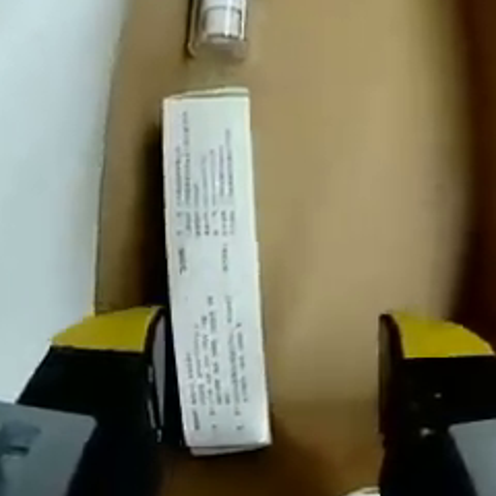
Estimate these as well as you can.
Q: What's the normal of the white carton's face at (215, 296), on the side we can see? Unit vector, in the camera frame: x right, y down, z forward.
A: (0.04, 0.02, -1.00)
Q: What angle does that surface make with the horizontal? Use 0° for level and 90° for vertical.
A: 3 deg
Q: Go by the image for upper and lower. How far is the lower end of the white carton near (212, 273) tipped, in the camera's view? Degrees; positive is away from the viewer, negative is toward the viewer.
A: 5
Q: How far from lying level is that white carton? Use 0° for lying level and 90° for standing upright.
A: 2 deg
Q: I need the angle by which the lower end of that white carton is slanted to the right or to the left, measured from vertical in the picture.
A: right by 4 deg
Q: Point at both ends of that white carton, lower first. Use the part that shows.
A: (229, 453) and (202, 90)
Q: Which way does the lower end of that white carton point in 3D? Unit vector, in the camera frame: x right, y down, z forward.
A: (0.07, 1.00, 0.02)
